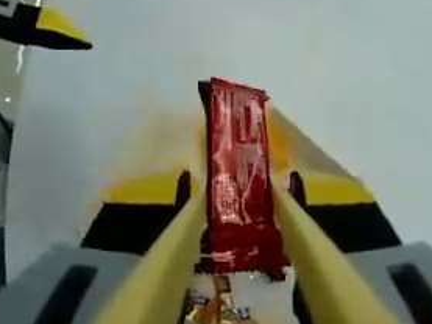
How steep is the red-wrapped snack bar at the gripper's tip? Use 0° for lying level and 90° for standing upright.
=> 1°.
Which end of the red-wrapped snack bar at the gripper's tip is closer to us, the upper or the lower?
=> The lower end.
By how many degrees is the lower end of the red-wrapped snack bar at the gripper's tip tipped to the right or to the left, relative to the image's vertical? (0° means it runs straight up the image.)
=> To the right by 2°.
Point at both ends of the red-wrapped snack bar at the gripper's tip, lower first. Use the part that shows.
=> [243, 276] and [237, 77]
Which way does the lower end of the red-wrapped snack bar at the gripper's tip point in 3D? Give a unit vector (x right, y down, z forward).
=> (-0.02, 0.87, -0.48)
